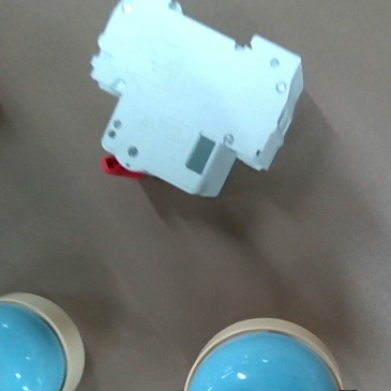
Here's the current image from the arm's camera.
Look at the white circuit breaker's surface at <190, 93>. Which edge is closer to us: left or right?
right
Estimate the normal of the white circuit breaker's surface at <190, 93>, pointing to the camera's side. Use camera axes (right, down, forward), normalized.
(-0.28, -0.03, -0.96)
